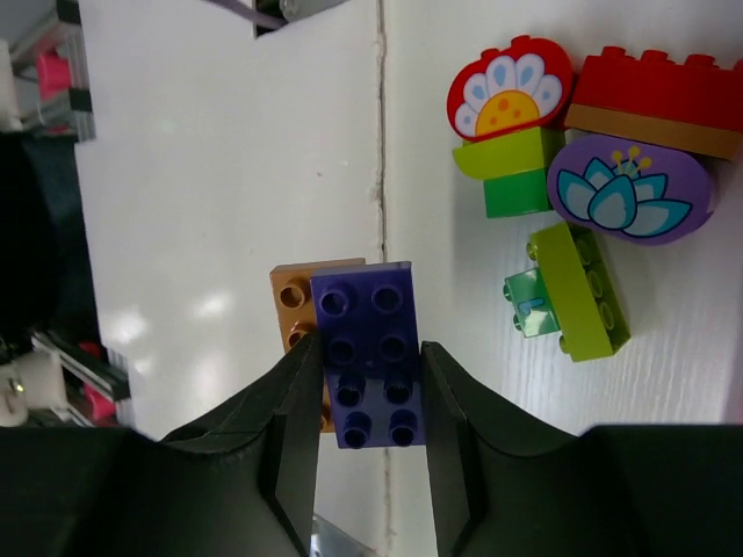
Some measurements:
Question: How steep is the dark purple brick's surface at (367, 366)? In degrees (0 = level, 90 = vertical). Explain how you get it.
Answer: Normal (right, down, forward): x=-0.12, y=0.25, z=-0.96
Up: x=-0.66, y=0.15, z=-0.74
Result: 35 degrees

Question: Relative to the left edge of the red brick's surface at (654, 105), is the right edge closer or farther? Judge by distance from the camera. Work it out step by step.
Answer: Normal (right, down, forward): x=-0.66, y=0.12, z=-0.74
Result: Closer

